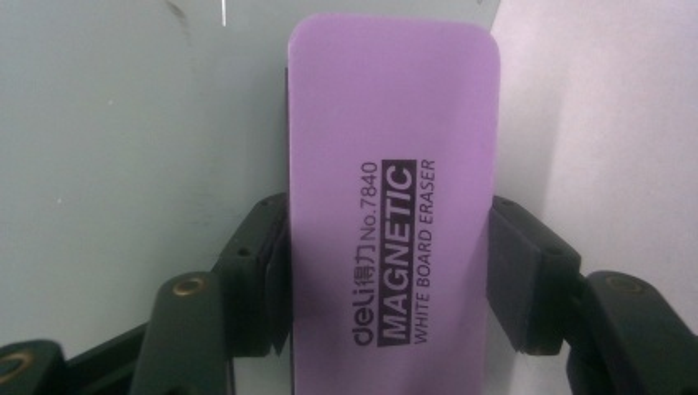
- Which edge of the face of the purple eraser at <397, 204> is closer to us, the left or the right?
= The left edge
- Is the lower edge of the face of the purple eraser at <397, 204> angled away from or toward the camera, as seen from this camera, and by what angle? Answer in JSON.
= {"direction": "away", "degrees": 5}
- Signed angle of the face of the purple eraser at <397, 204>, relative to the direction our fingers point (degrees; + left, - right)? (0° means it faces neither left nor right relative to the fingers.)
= -7
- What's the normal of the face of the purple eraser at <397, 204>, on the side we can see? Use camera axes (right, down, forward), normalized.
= x=0.11, y=0.06, z=-0.99
